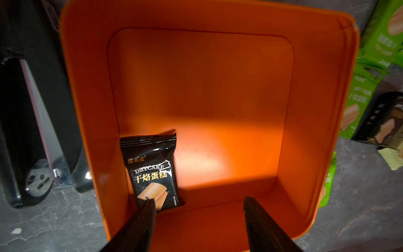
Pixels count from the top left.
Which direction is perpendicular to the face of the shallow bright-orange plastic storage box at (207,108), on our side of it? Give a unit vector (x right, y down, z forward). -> [0.21, 0.27, -0.94]
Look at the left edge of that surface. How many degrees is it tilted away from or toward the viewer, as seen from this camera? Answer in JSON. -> {"direction": "toward", "degrees": 15}
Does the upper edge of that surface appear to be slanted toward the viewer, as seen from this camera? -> Yes
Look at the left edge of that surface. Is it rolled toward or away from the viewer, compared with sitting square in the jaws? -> Toward
